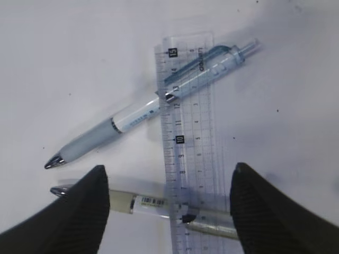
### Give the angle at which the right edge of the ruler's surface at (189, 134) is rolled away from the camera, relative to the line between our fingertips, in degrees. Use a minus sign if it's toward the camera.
-6

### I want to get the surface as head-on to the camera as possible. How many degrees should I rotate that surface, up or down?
turn it 13° up

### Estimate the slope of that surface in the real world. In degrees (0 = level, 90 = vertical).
1°

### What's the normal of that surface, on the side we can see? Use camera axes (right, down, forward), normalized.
x=-0.08, y=0.20, z=-0.98

